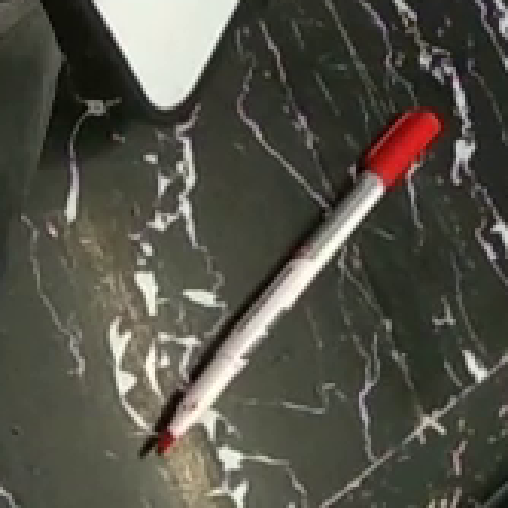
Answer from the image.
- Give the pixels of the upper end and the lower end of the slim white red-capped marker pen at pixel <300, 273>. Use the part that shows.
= <431, 112> and <156, 449>
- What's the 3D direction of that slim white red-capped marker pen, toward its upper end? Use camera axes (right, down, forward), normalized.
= (0.58, -0.64, 0.50)
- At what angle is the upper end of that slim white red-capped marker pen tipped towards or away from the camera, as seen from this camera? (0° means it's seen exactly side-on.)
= Away by 32 degrees
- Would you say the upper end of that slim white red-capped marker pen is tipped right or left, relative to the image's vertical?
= Right
